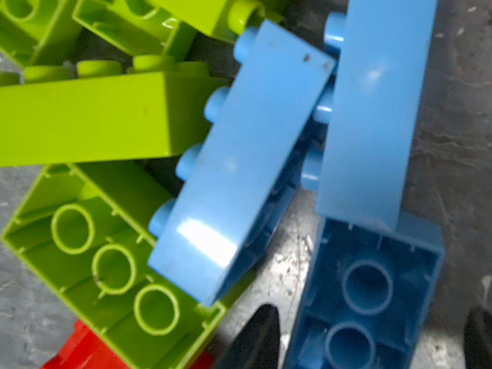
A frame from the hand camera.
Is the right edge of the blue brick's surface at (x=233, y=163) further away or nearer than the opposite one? nearer
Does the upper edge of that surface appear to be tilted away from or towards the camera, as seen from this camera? towards the camera
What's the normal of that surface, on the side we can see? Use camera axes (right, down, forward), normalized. [-0.42, 0.21, -0.88]
